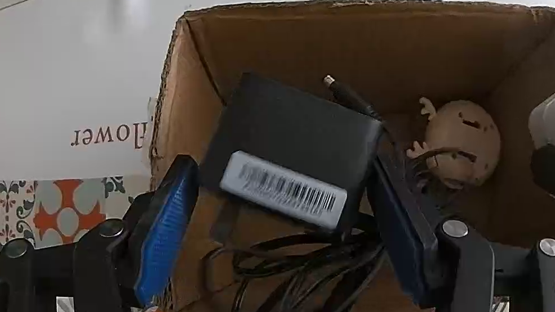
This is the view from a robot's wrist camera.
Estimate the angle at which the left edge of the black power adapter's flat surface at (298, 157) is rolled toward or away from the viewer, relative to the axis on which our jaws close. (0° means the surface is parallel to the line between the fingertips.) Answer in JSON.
{"direction": "toward", "degrees": 1}
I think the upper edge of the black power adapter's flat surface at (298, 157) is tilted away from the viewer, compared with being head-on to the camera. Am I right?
Yes.
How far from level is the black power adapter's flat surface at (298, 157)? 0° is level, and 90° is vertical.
6 degrees.
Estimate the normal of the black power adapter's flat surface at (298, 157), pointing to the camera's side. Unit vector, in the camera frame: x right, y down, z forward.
x=0.02, y=-0.19, z=-0.98
